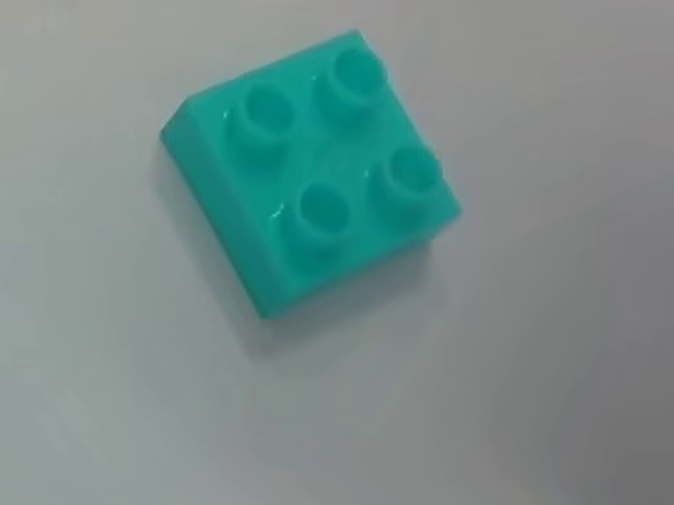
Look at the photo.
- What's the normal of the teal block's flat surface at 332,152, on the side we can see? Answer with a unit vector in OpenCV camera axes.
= [0.48, -0.35, -0.80]
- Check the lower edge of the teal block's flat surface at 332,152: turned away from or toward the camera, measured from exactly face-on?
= toward
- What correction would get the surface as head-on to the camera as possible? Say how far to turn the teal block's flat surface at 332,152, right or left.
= turn it 31° left
